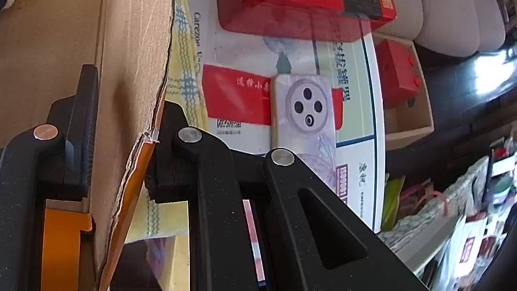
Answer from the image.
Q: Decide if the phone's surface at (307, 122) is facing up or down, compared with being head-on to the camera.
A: up
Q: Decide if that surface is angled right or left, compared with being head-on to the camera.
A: right
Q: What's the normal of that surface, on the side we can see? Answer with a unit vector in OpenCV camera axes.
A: (0.52, -0.07, -0.85)
